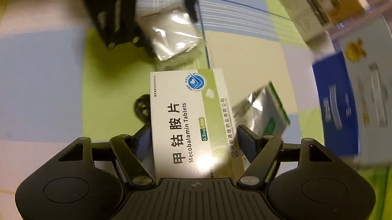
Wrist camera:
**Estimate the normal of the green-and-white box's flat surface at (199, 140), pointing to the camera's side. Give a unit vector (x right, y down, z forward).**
(0.14, -0.47, -0.87)

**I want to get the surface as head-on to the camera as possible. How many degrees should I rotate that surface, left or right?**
Turn it 9 deg left

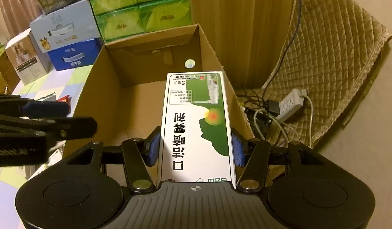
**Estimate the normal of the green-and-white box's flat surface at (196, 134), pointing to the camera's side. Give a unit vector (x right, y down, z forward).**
(-0.03, -0.53, -0.84)

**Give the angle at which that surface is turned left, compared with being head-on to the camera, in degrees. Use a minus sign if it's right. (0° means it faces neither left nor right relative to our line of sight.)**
2

